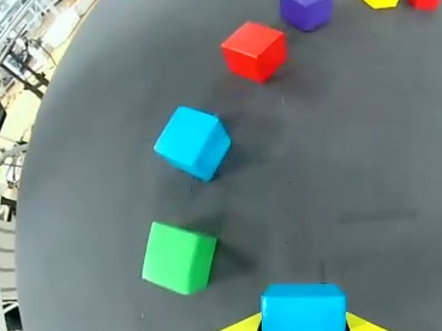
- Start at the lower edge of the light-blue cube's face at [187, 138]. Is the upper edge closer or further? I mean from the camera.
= Further
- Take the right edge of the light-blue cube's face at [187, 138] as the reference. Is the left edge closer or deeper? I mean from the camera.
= Deeper
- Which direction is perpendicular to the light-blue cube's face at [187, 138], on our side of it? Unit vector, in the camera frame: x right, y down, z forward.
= [-0.28, -0.32, -0.91]
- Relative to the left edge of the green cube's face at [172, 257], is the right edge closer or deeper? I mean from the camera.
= Closer
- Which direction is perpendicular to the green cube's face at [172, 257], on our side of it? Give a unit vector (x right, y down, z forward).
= [-0.29, -0.32, -0.90]
